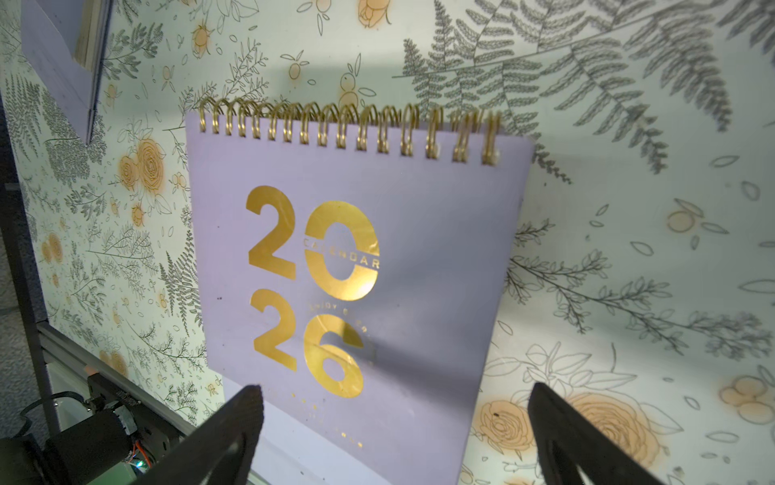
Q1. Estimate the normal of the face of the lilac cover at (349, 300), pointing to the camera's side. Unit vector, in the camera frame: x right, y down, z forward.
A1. [-0.41, 0.19, -0.89]

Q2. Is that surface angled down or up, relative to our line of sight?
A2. down

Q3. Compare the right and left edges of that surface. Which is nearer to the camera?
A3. the right edge

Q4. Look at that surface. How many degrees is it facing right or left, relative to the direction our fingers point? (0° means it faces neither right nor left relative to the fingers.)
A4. left by 24°

